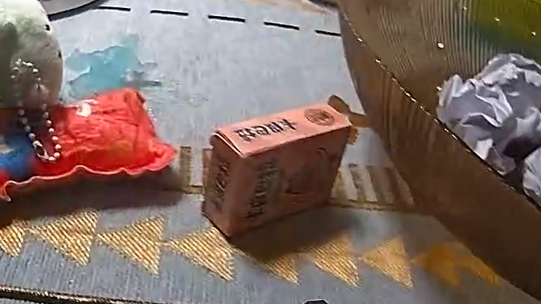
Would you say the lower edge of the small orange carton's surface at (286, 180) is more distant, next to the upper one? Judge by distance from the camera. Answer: yep
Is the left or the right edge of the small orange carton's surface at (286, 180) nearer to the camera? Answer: the left edge
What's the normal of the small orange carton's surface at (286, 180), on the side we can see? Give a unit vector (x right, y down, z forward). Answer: [0.58, 0.55, -0.60]
